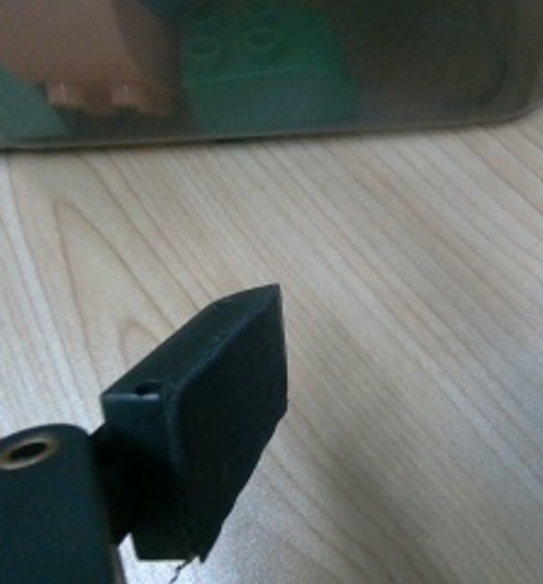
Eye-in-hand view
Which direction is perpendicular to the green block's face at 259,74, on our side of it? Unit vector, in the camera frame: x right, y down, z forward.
x=-0.03, y=0.86, z=-0.51
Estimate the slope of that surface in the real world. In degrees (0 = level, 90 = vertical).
89 deg.
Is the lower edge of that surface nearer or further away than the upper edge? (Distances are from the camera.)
Further away.
